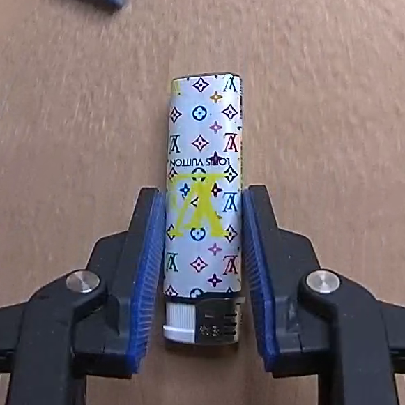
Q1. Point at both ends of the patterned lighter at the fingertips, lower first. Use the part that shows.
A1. column 204, row 344 and column 202, row 73

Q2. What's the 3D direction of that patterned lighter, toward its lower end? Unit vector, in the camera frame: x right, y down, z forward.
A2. [0.01, 1.00, -0.04]

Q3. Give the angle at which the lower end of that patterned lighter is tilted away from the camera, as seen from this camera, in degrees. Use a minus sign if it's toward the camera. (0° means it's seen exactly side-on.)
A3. -1

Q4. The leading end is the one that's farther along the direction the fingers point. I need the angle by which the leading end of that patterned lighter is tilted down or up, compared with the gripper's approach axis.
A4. Up by 58 degrees

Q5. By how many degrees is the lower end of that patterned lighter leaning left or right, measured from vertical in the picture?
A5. 0 degrees

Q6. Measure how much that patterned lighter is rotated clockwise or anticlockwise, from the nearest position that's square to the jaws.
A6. 0 degrees

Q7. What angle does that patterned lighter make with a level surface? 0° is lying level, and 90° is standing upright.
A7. 1 degree

